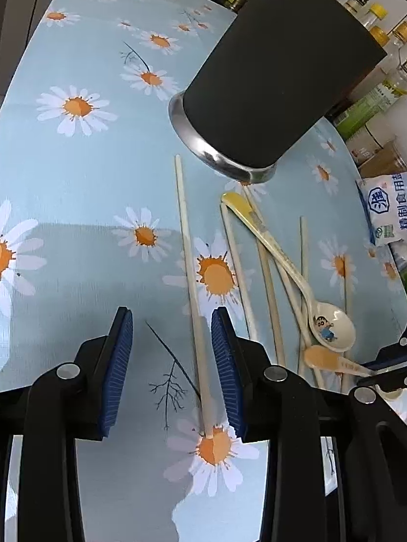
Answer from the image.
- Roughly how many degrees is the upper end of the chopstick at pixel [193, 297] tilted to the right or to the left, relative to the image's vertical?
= 7 deg left
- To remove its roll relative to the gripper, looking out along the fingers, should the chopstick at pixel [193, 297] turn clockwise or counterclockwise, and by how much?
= Turn it 7 deg CW
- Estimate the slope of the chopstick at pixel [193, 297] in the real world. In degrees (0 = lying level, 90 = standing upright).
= 0 deg
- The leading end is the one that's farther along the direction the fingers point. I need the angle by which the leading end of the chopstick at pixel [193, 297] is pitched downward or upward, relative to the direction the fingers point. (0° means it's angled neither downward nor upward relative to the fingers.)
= 48 deg up
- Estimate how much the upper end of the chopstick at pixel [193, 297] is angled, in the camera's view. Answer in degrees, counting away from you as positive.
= 20
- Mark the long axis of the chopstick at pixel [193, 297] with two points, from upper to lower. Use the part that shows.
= [175, 155] and [209, 438]
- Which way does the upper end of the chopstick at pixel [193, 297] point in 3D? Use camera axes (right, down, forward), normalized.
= [-0.13, -0.93, 0.35]
